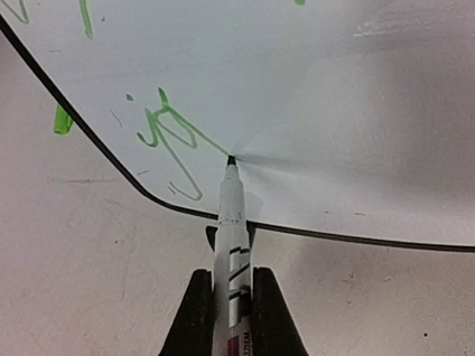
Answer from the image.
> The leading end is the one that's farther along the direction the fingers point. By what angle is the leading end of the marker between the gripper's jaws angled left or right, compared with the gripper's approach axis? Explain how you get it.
Ends: upper (232,156); lower (233,355)
Axis, lower to upper (right, down, forward): (-0.01, -0.61, 0.79)
Fingers: (-0.01, -0.64, 0.77)
Result: 0°.
